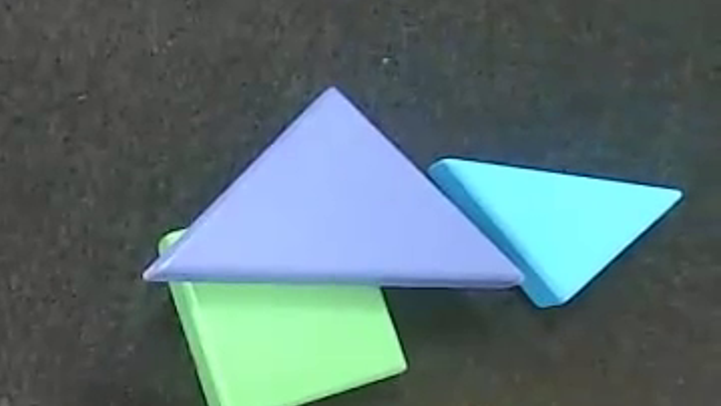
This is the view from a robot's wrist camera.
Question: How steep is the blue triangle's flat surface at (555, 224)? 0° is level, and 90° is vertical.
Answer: 1 deg

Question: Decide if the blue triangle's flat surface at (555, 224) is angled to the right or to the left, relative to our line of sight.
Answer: right

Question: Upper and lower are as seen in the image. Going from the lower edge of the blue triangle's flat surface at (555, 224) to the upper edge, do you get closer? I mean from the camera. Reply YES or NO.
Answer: NO

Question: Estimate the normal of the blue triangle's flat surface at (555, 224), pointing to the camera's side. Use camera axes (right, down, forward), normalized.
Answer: [0.40, -0.22, -0.89]

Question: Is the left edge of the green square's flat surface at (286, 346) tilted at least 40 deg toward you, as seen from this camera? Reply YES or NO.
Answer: NO

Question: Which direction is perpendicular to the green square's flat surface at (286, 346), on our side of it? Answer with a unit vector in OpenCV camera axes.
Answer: [0.40, -0.22, -0.89]

